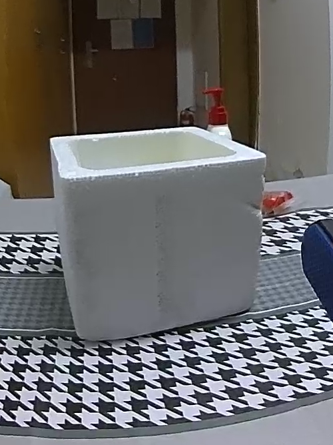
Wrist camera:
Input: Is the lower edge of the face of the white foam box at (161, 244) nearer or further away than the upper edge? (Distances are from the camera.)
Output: further away
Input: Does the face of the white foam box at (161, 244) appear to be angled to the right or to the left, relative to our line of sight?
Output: to the right
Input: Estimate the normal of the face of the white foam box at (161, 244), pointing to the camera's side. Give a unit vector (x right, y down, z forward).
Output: (0.33, 0.37, -0.87)
